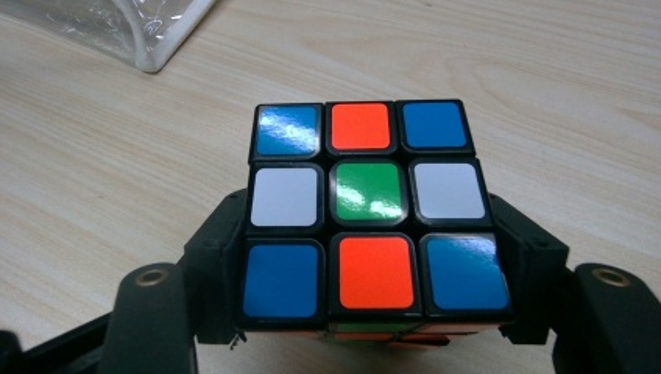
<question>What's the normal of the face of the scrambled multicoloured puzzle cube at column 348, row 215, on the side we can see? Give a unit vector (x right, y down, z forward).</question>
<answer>[-0.05, -0.44, -0.90]</answer>
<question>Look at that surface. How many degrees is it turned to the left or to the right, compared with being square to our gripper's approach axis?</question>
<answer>5° left</answer>
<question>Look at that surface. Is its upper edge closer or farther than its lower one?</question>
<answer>farther</answer>
